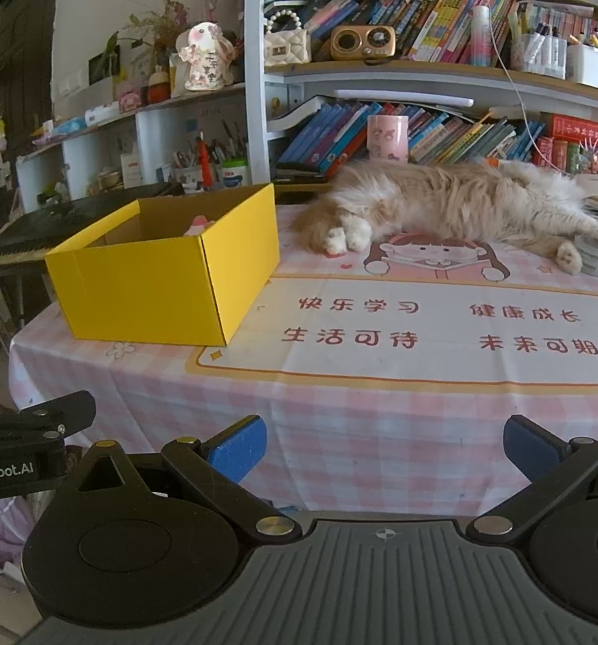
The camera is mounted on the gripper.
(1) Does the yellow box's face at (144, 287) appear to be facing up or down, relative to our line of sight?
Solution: Down.
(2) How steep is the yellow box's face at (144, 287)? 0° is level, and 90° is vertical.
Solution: 89°.
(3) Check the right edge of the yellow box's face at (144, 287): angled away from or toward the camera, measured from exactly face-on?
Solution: Toward the camera.
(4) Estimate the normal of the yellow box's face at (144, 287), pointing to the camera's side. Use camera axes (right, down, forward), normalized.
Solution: [-0.20, 0.56, -0.81]
